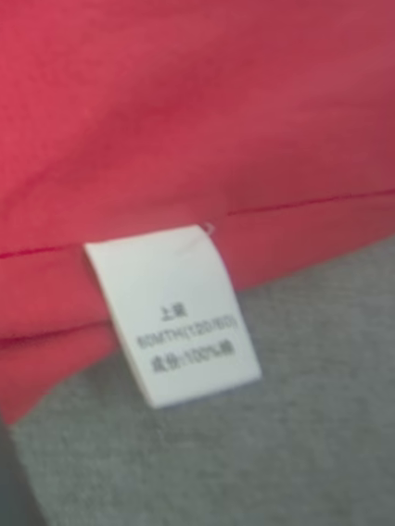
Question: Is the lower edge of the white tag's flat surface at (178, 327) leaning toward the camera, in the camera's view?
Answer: Yes.

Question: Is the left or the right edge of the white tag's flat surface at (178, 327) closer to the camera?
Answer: Left.

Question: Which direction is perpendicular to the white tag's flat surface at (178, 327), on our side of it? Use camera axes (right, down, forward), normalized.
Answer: x=0.46, y=-0.41, z=-0.78

